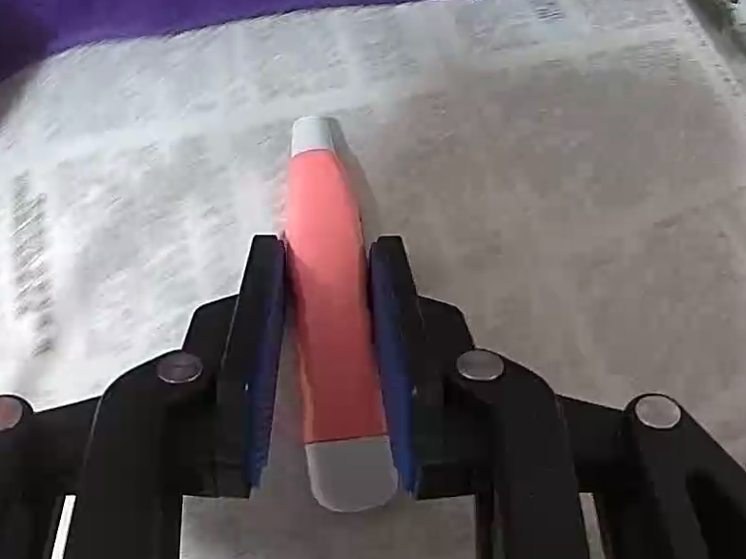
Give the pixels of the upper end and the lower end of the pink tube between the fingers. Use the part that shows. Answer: (312, 117) and (352, 511)
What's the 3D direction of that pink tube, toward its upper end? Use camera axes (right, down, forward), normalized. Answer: (-0.13, -0.92, 0.37)
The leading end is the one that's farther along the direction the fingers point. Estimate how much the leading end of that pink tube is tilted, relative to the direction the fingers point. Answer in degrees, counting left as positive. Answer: 6
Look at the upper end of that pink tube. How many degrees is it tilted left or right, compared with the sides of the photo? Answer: Left by 6°
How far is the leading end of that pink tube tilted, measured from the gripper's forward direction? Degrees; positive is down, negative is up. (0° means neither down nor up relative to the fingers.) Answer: -36
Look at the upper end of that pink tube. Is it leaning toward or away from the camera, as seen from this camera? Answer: Away from the camera
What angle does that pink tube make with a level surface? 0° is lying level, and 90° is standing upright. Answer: 5°
